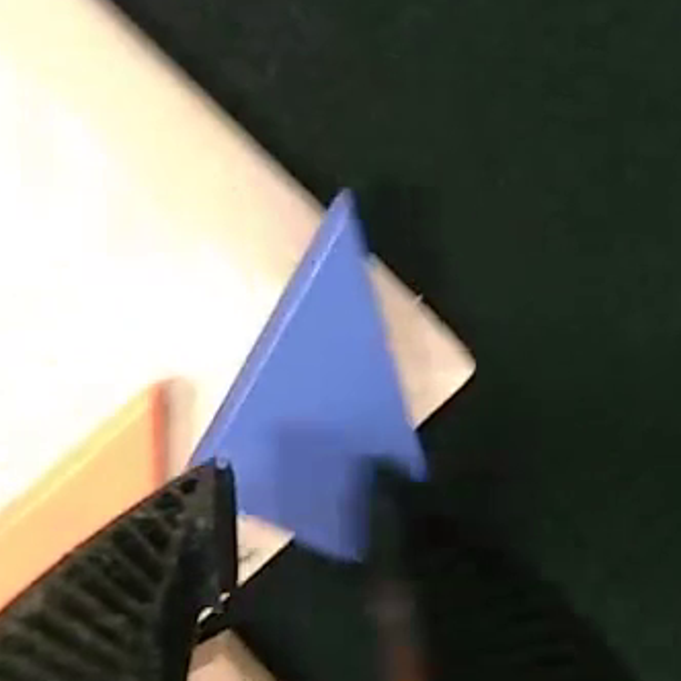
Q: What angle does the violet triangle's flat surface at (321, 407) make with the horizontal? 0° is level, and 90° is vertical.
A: 1°
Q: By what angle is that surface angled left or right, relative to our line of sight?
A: right by 3°
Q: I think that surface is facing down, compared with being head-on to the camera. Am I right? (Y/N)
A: Y
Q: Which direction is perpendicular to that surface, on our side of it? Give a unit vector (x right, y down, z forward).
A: [0.07, 0.34, -0.94]
